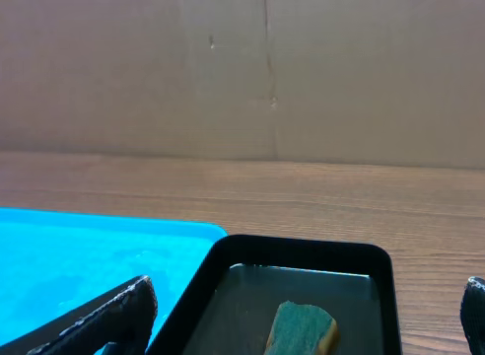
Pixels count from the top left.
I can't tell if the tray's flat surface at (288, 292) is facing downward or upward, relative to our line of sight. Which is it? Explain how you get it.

Normal (right, down, forward): [-0.12, -0.90, -0.43]
Result: Upward.

